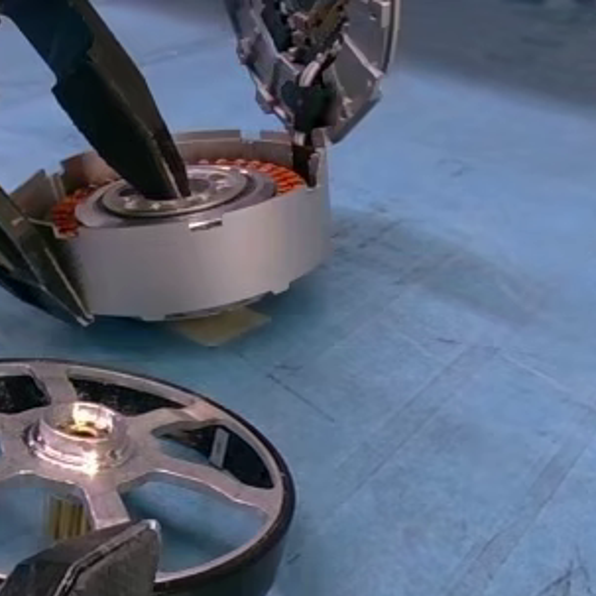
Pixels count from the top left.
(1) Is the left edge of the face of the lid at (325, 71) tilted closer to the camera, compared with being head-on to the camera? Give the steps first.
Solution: Normal (right, down, forward): (-0.63, 0.26, -0.73)
Result: No
